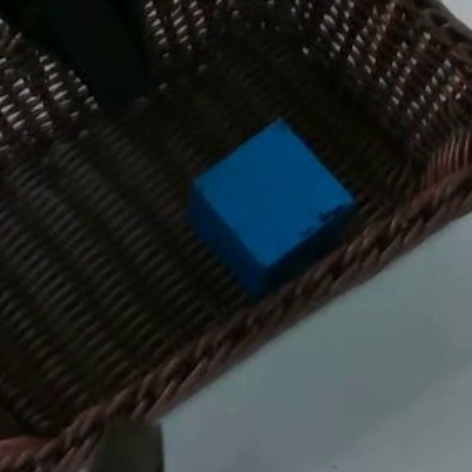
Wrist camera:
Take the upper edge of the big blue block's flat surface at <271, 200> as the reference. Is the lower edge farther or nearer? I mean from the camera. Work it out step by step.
Normal (right, down, forward): [0.07, -0.39, -0.92]
Result: nearer

